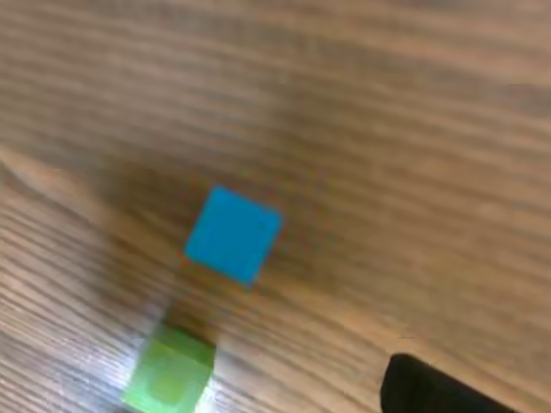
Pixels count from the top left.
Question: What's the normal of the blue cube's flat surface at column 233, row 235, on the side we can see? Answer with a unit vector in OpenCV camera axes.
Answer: (0.10, -0.15, -0.98)

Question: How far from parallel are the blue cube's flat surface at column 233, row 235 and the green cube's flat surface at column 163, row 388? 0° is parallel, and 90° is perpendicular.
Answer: 7 degrees

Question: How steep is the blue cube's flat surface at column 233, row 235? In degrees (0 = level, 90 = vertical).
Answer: 5 degrees

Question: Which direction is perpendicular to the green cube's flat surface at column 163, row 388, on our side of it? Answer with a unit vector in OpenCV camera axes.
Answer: (0.14, -0.03, -0.99)

